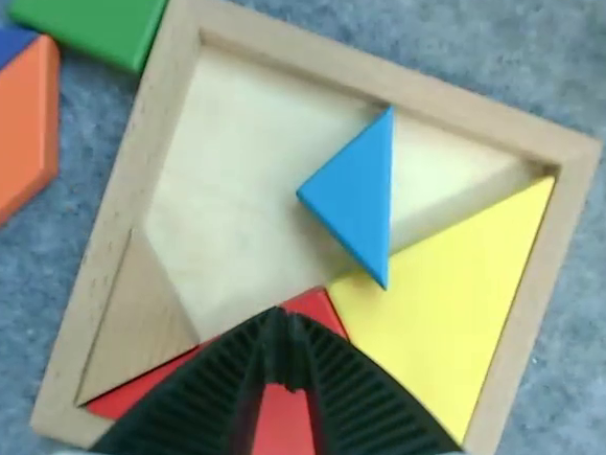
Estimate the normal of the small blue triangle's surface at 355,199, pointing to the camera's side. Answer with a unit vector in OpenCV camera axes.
x=0.00, y=-0.07, z=-1.00
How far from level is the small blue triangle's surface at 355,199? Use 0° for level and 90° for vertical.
8°
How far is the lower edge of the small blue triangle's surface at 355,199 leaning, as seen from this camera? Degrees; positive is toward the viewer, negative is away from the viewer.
8
